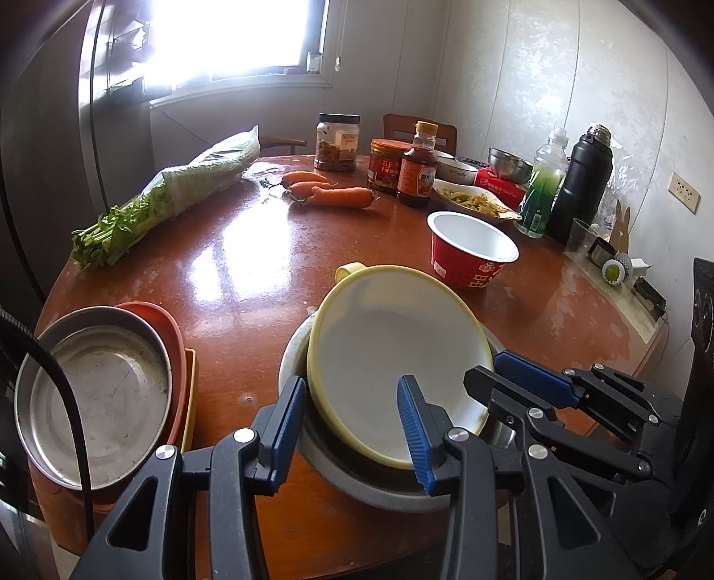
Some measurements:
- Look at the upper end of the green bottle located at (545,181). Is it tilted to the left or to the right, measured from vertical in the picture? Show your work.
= Ends: upper (560,127); lower (526,235)
Result: right
